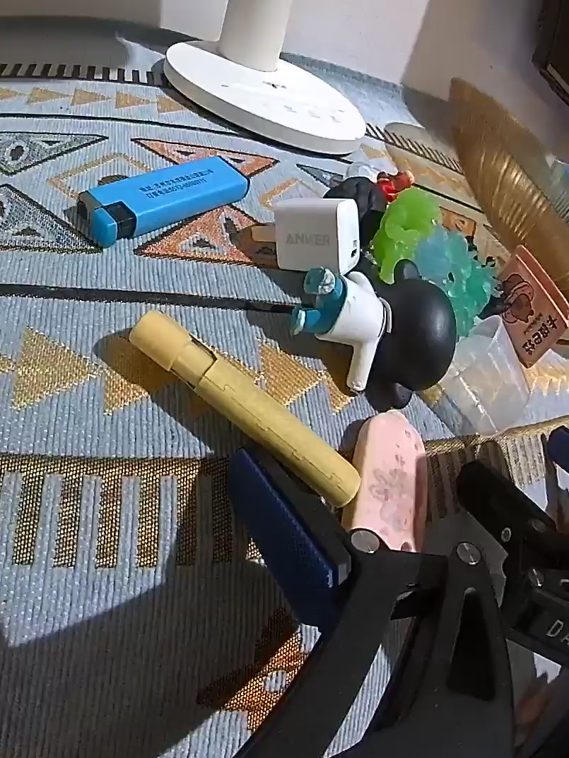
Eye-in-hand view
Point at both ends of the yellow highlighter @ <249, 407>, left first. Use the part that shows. <137, 321> and <356, 495>
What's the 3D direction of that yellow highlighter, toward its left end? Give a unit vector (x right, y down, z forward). (-0.80, -0.60, -0.09)
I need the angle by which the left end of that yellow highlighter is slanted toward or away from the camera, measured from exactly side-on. Toward the camera by 4 degrees
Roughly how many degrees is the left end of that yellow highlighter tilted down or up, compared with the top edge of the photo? Up by 39 degrees
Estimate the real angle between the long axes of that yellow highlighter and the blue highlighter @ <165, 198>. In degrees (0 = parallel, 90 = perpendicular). 74 degrees
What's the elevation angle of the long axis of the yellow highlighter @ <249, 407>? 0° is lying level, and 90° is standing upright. 1 degree
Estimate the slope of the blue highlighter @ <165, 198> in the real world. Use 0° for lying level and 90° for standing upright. 1 degree
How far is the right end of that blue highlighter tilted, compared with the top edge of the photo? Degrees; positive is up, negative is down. 18
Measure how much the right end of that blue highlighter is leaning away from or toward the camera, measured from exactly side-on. Away from the camera by 39 degrees
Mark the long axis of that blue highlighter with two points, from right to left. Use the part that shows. <247, 172> and <84, 226>
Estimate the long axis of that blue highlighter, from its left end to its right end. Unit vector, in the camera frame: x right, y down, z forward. (0.62, -0.45, 0.65)
